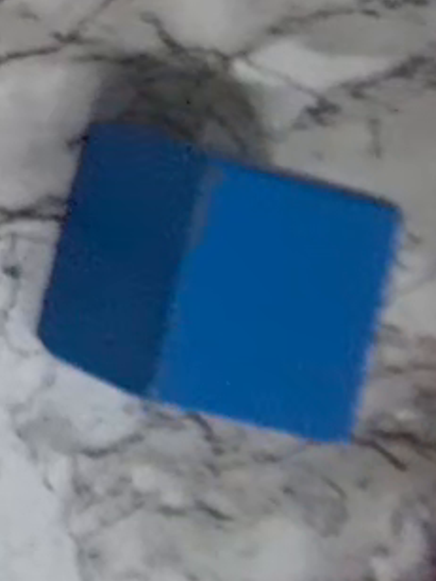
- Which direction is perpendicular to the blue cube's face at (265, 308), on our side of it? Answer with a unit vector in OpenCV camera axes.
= x=0.73, y=0.30, z=-0.61
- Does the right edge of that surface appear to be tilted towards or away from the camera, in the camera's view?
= Away from the camera
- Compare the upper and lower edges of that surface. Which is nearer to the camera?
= The upper edge
